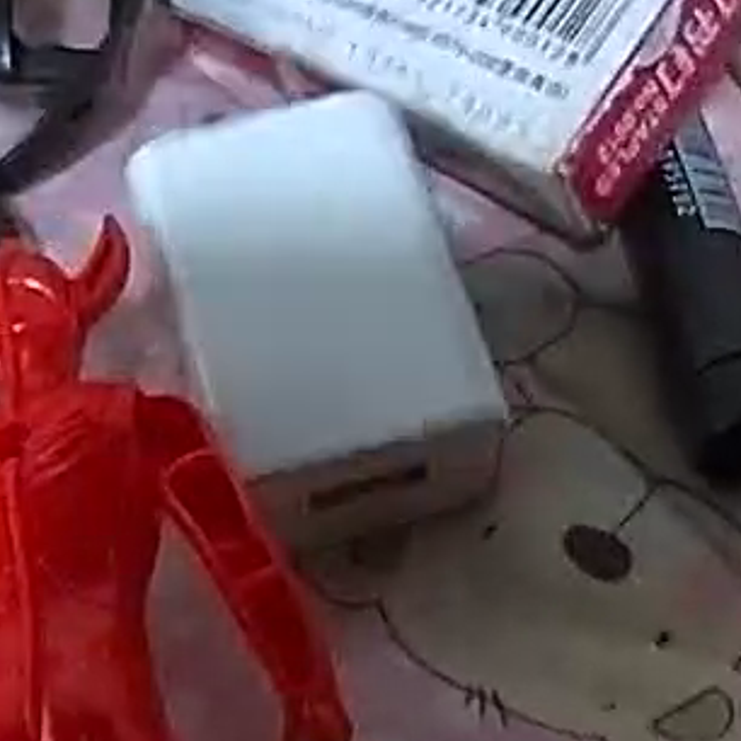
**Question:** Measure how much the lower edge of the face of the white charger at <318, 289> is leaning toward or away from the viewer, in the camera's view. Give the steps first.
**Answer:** Normal (right, down, forward): x=-0.05, y=-0.54, z=-0.84
Result: 36° toward the viewer.

